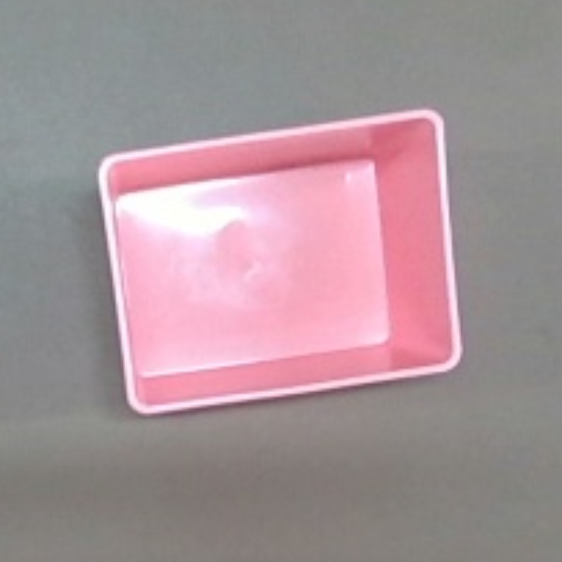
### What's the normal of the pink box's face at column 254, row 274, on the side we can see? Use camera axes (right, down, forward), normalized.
(0.21, -0.02, -0.98)

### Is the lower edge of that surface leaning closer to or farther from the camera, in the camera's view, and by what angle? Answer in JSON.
{"direction": "closer", "degrees": 1}

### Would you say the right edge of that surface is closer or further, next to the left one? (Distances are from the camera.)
Further

